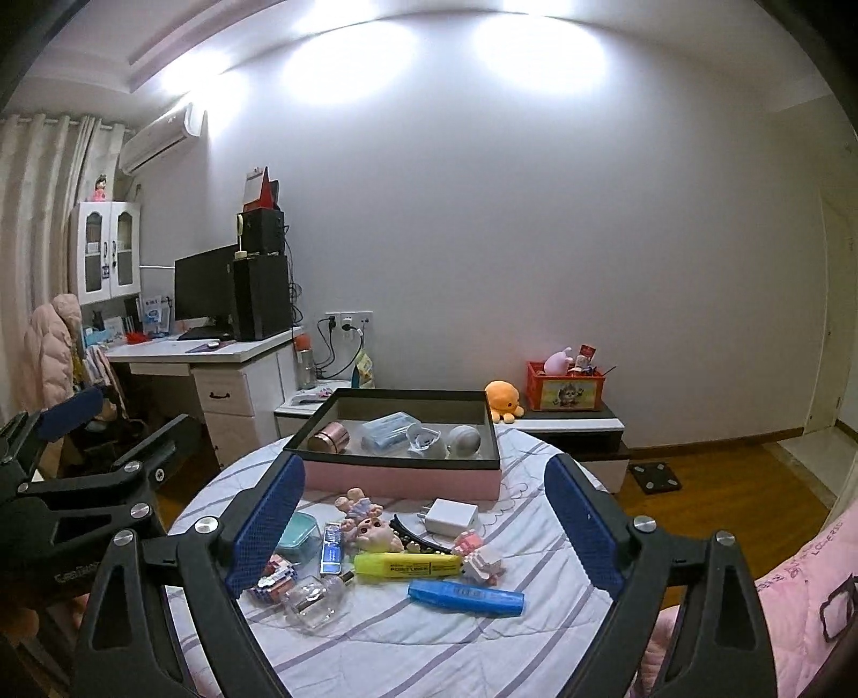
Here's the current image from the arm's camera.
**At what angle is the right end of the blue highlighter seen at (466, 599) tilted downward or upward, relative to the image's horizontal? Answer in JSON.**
{"direction": "down", "degrees": 9}

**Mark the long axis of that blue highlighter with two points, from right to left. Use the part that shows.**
(525, 606) and (408, 588)

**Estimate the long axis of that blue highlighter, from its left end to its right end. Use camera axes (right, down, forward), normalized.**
(0.96, 0.03, -0.29)

